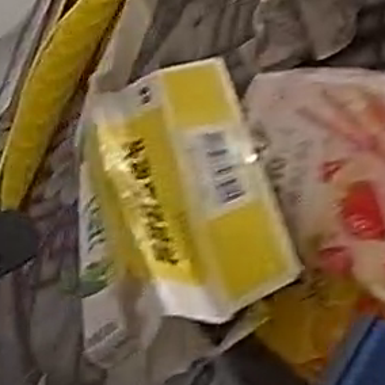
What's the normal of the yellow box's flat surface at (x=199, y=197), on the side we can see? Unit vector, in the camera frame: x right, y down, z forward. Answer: [-0.29, -0.59, -0.75]
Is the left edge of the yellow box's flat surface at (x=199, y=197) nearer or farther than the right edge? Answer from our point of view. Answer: farther
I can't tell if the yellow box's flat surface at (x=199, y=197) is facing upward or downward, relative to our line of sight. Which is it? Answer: upward
